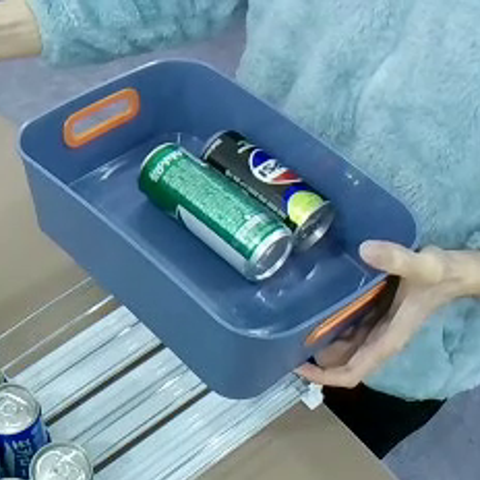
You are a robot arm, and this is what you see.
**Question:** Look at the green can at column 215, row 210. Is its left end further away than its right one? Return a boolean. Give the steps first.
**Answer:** Ends: left column 145, row 158; right column 283, row 264
Axis, right to left (right, down, forward): [-0.72, -0.58, 0.38]
Result: True

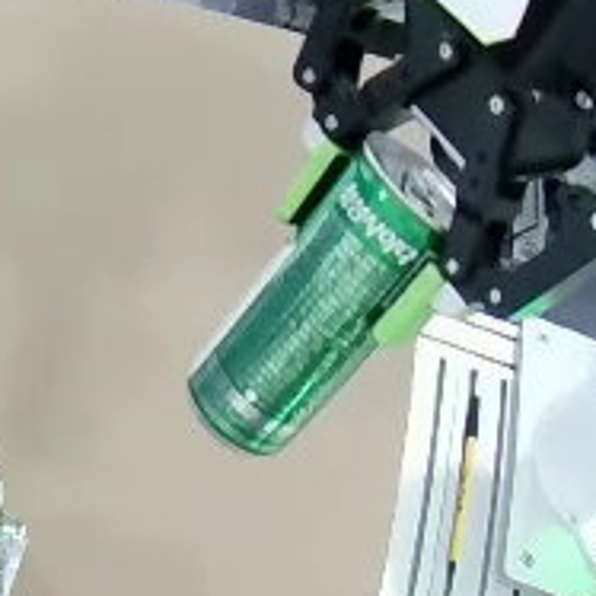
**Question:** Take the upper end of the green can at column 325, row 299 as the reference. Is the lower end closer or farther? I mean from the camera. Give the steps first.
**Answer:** Ends: lower column 219, row 434; upper column 424, row 161
Axis, upper to lower (right, down, forward): [-0.53, 0.68, 0.50]
Result: Farther

